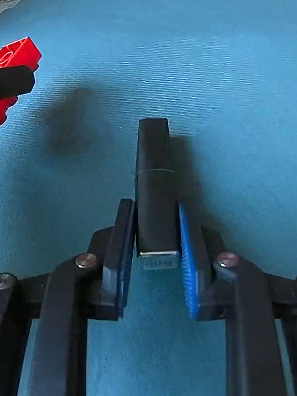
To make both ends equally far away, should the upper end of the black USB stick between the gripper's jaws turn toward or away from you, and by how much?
Turn it 36° toward me
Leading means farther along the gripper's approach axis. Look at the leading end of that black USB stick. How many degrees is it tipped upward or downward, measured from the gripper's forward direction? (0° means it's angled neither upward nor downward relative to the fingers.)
30° upward
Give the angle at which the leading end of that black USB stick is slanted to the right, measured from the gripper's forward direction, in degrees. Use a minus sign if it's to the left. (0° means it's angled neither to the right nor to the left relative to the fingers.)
-2
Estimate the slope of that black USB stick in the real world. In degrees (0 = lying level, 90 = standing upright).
5°
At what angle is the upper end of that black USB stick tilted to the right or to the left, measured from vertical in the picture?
2° to the left
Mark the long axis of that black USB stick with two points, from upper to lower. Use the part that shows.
x=153, y=117 and x=160, y=268
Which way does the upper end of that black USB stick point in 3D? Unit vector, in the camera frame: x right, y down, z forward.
(-0.02, -0.84, 0.53)
